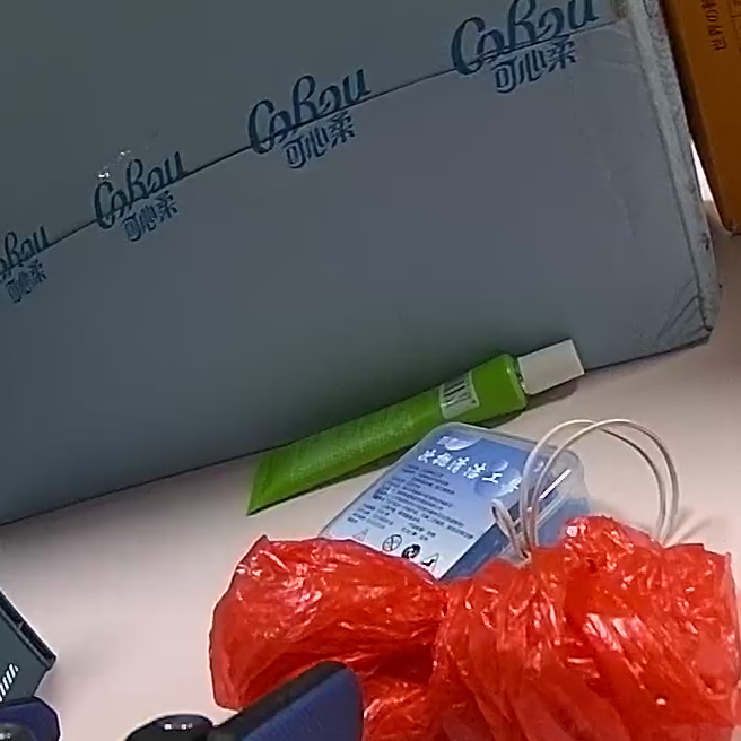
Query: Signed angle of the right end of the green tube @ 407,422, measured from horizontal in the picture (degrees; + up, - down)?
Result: 22
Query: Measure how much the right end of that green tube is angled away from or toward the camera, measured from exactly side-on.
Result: 19 degrees toward the camera
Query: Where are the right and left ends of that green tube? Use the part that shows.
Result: 577,355 and 240,492
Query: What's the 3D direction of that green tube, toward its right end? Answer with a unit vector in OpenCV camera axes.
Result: (0.87, -0.36, -0.33)
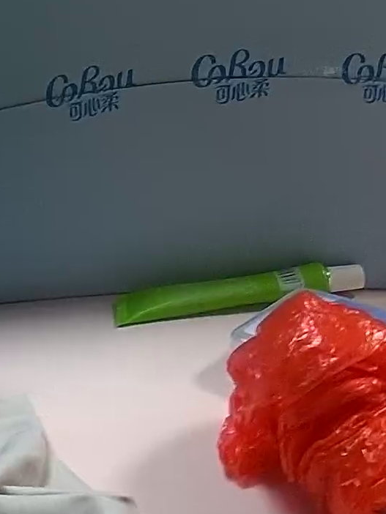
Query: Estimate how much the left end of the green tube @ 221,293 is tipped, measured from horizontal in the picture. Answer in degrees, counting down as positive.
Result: 10
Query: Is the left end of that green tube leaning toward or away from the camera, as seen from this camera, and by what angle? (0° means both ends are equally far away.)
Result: 5 degrees toward the camera
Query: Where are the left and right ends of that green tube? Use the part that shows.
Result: 113,315 and 330,275
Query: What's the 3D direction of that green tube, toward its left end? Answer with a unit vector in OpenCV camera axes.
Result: (-0.98, 0.20, -0.04)
